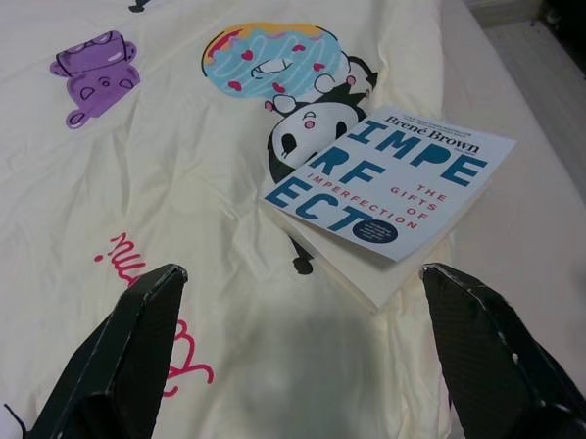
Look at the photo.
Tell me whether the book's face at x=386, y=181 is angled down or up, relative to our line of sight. Up.
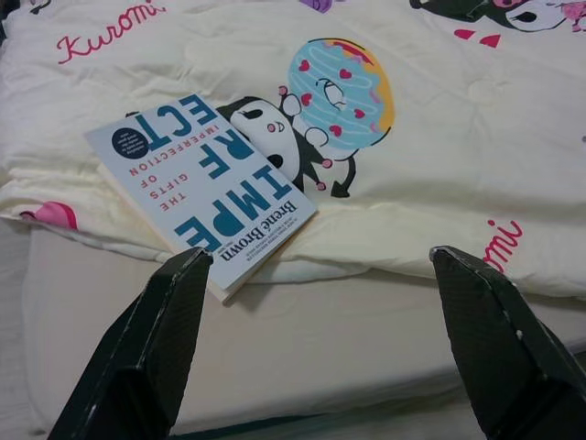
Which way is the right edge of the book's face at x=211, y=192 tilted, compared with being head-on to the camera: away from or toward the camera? Away from the camera.
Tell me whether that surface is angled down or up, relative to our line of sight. Up.
